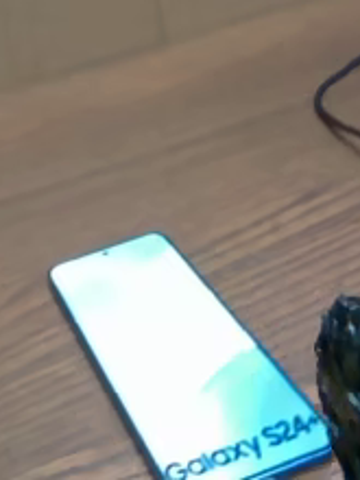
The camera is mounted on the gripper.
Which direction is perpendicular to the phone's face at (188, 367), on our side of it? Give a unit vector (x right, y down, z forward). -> (-0.07, -0.76, -0.65)
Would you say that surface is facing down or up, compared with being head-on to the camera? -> up
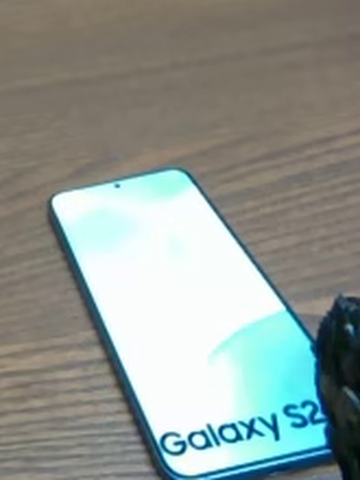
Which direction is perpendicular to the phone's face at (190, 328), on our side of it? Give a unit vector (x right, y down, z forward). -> (0.04, -0.73, -0.68)
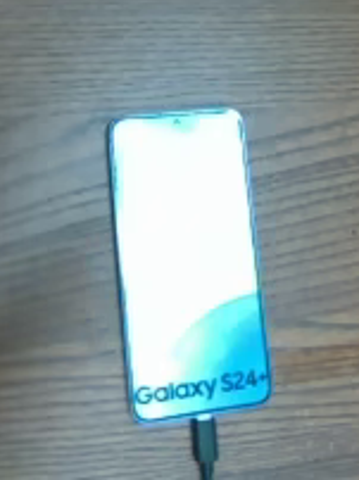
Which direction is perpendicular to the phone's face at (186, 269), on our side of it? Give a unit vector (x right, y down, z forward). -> (0.18, 0.01, -0.98)
